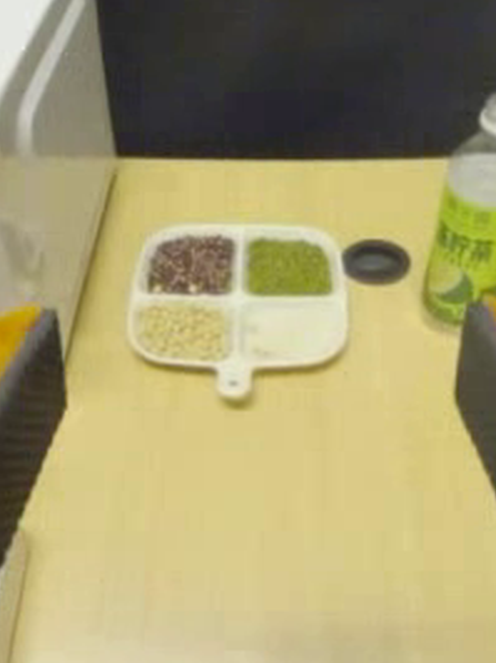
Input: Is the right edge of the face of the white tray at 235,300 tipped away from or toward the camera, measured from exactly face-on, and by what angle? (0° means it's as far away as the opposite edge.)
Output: Toward by 4°.
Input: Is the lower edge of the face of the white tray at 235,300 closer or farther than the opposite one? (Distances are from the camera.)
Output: Closer.
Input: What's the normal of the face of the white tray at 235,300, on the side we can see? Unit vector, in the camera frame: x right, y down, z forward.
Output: x=-0.04, y=-0.61, z=-0.79
